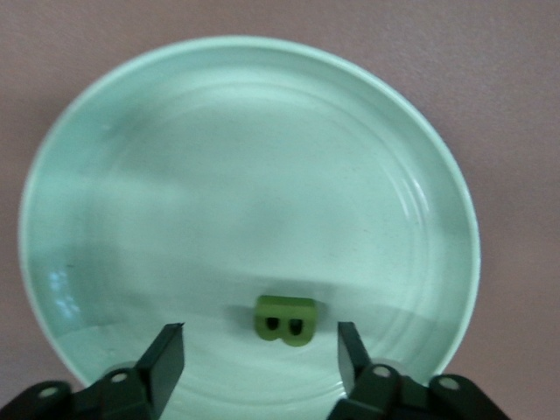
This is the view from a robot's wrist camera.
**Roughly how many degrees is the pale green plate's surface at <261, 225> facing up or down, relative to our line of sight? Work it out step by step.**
Normal (right, down, forward): x=-0.06, y=0.27, z=-0.96
Result: 19° down.

